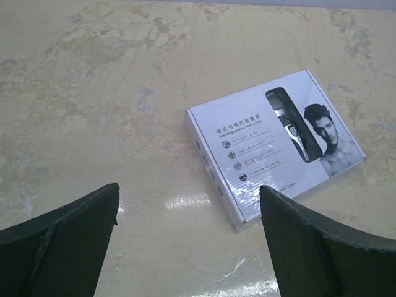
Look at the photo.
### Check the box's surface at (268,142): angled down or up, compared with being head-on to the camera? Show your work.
Normal (right, down, forward): [0.15, -0.34, -0.93]
Result: Up

